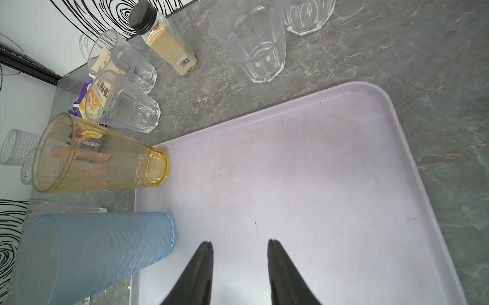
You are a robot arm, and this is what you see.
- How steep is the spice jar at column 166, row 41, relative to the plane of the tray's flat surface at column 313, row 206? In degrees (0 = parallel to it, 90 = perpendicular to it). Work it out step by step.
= Ends: upper column 133, row 7; lower column 192, row 69
Axis, lower to upper (right, down, forward): x=-0.39, y=-0.26, z=-0.89
Other normal: x=-0.38, y=-0.20, z=-0.90
Result: 87 degrees
